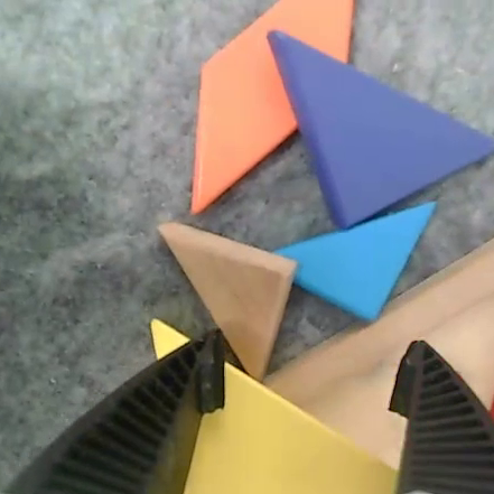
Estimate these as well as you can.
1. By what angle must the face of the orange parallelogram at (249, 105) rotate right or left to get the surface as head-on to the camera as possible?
Turn it left by 4°.
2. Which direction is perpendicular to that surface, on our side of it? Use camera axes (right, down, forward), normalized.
[0.07, 0.02, -1.00]
